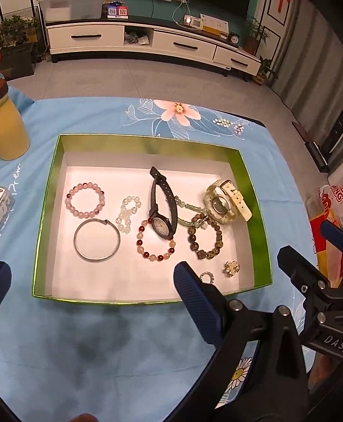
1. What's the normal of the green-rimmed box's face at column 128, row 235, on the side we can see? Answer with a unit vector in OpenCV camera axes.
(0.32, -0.41, -0.86)
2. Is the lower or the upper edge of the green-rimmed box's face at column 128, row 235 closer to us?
Lower
